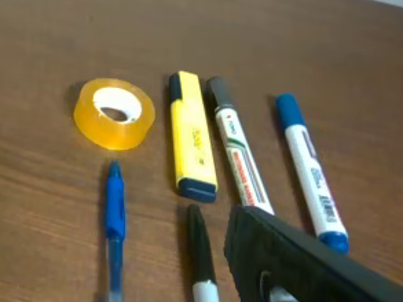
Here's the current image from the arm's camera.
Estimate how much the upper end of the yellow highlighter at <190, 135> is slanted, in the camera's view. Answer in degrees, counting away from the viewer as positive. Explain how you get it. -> Ends: upper <182, 71>; lower <199, 202>
Axis, lower to upper (right, down, forward): (-0.08, -0.75, 0.65)
Result: 44
